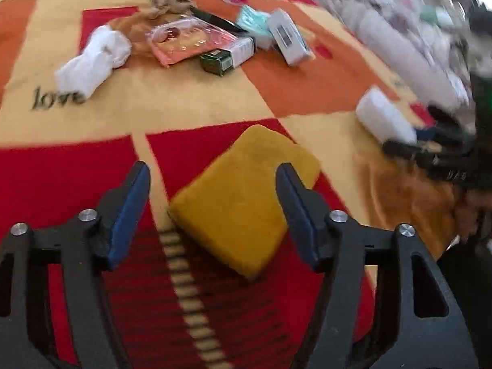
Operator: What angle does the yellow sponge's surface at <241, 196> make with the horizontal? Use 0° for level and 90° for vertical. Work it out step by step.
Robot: Normal (right, down, forward): x=0.27, y=-0.42, z=-0.87
Up: x=0.29, y=-0.46, z=-0.84
Result: 3 deg
